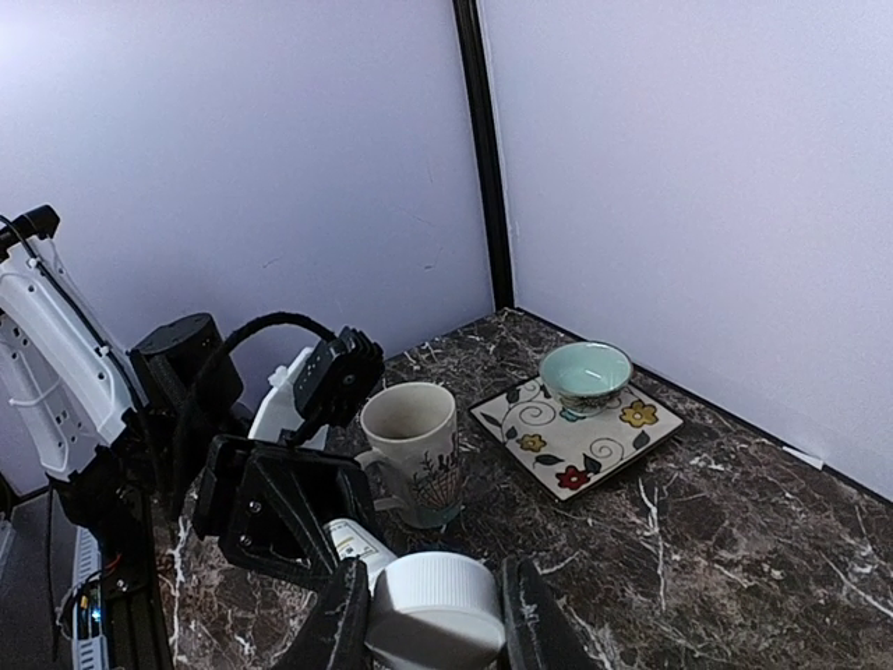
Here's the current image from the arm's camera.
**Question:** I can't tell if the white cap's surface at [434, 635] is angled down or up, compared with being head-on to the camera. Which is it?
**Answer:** down

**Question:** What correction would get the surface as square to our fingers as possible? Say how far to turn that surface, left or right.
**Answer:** 0 degrees

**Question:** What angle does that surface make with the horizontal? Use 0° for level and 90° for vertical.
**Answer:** 74 degrees

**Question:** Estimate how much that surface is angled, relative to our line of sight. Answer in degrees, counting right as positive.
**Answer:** 0

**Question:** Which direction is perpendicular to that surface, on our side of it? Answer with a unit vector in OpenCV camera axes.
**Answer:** [0.02, 0.21, -0.98]

